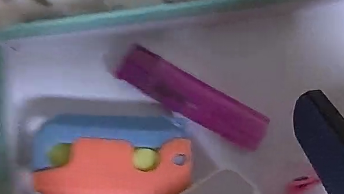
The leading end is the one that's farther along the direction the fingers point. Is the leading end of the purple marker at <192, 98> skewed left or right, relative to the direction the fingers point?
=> Left
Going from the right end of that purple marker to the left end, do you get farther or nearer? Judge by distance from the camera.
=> Nearer
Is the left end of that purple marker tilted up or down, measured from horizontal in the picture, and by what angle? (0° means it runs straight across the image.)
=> Up by 30°
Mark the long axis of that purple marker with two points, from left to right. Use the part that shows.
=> <123, 56> and <263, 139>
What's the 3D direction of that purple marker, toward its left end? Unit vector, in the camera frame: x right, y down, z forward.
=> [-0.85, -0.52, -0.11]
